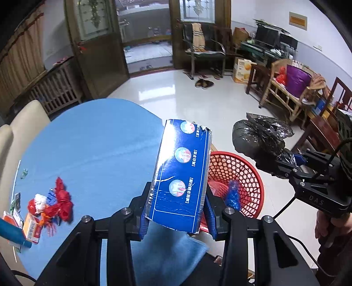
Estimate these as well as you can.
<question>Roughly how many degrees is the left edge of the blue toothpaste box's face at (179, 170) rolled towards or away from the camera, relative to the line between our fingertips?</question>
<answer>2 degrees away.</answer>
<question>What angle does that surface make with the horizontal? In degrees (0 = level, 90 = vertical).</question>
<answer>21 degrees.</answer>
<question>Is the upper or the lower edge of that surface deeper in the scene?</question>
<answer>Upper.</answer>
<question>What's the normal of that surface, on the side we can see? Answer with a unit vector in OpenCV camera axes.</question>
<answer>[-0.01, -0.34, -0.94]</answer>
